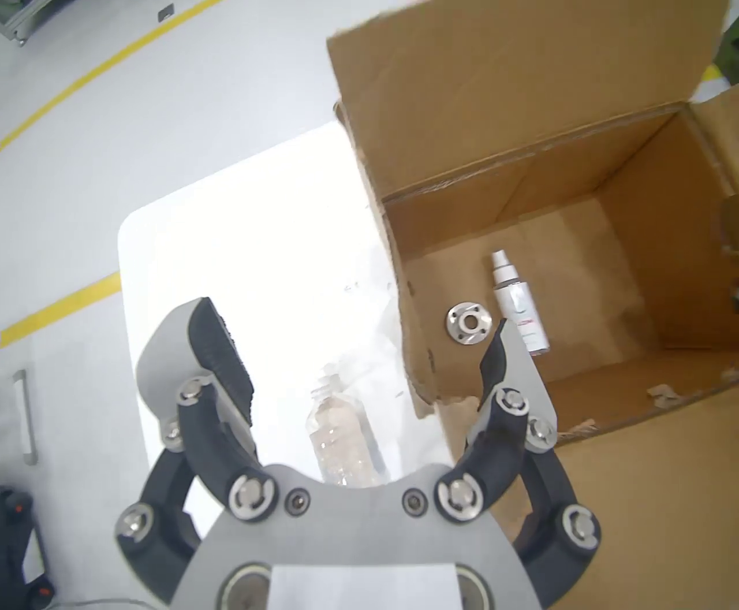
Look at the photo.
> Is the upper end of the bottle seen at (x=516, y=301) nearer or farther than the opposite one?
Farther.
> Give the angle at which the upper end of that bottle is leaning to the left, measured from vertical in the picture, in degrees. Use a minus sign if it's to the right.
24
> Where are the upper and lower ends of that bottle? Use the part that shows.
(x=493, y=252) and (x=539, y=353)
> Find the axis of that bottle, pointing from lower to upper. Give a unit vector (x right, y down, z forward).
x=-0.26, y=-0.91, z=0.31
